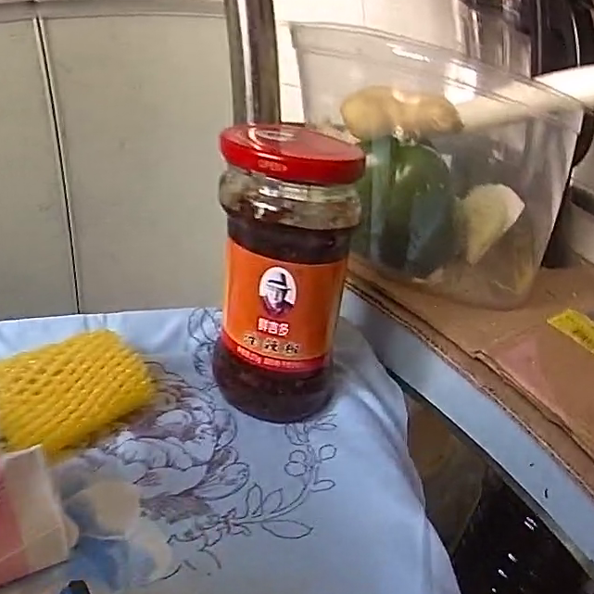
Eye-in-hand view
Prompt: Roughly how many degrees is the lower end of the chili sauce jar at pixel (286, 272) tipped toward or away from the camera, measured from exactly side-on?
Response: away by 26 degrees

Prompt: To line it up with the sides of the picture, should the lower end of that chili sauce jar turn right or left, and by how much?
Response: turn it right by 4 degrees

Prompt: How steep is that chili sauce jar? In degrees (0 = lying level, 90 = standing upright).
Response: 88 degrees

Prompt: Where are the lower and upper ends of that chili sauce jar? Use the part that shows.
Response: (268, 420) and (291, 124)

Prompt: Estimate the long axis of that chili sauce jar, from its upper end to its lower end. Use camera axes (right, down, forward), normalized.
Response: (-0.13, 0.89, 0.44)

